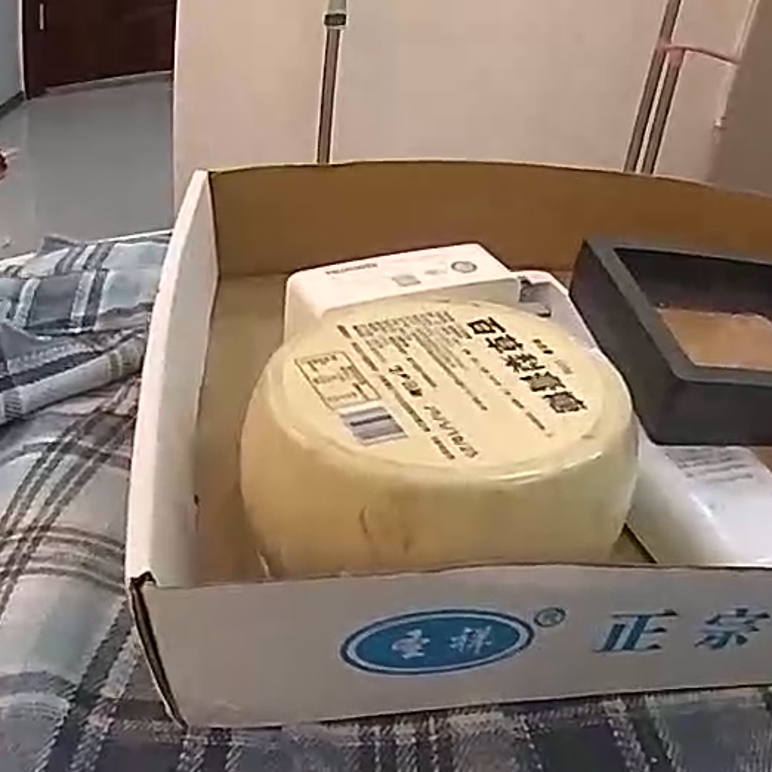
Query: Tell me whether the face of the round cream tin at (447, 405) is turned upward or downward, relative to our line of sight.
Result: Upward.
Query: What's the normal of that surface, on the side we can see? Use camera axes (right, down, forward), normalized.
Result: [0.05, -0.84, -0.54]
